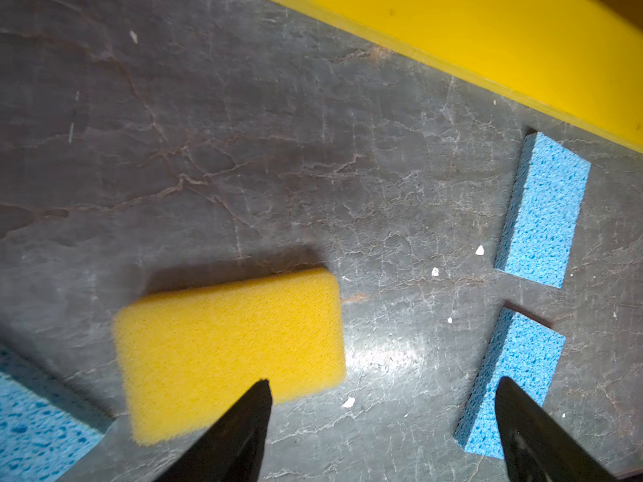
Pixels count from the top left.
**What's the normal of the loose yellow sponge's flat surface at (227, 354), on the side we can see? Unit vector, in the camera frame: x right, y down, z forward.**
x=0.16, y=0.06, z=-0.99

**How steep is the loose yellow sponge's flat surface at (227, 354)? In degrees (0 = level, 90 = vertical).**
1 degree.

